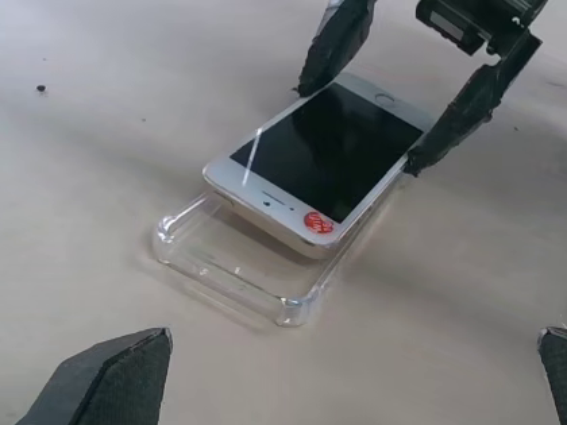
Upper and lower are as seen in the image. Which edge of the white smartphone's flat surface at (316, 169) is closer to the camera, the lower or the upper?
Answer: the lower edge
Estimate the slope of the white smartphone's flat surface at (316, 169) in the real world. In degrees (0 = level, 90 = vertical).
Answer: 3°
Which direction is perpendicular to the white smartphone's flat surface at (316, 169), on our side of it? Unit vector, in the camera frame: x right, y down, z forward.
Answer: x=0.18, y=-0.76, z=-0.63
